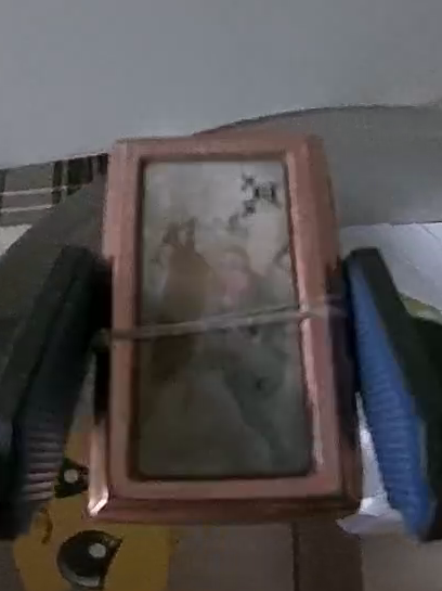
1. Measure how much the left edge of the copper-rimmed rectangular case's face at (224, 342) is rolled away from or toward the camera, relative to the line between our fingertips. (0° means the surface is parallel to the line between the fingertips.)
away from the camera by 2°
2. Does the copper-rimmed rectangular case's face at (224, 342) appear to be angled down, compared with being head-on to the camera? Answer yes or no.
no
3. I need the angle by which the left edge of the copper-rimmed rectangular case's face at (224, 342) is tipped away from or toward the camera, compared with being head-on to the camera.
away from the camera by 1°
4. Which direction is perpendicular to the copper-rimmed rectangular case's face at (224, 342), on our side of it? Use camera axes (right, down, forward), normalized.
[-0.02, -0.39, -0.92]
